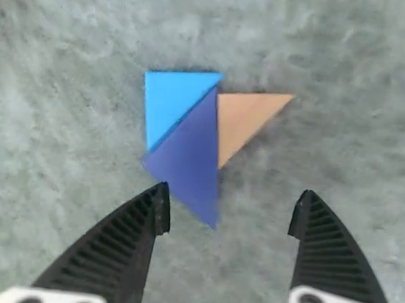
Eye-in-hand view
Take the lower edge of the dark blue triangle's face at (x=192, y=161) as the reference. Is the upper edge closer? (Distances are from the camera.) yes
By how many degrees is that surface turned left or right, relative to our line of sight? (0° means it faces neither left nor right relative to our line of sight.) 6° right
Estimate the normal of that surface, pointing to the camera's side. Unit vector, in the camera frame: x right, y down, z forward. x=0.13, y=0.24, z=-0.96
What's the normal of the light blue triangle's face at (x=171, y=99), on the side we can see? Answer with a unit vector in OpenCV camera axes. x=0.15, y=0.25, z=-0.96
